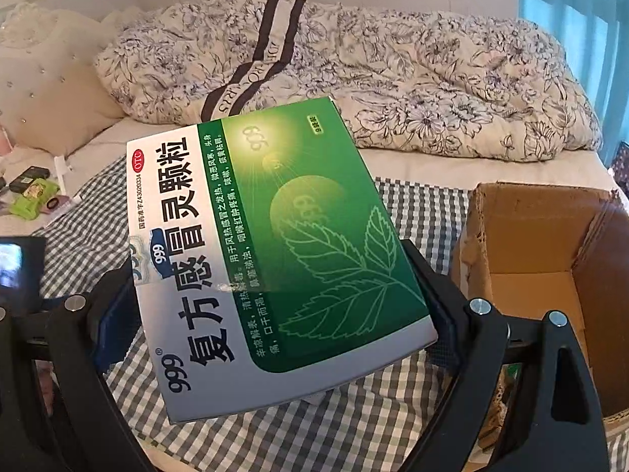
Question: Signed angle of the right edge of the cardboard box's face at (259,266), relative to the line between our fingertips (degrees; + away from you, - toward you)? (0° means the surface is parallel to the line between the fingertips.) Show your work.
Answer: Normal (right, down, forward): x=0.10, y=-0.31, z=-0.95
Line between the fingertips: x=0.99, y=-0.01, z=0.12
Result: -1

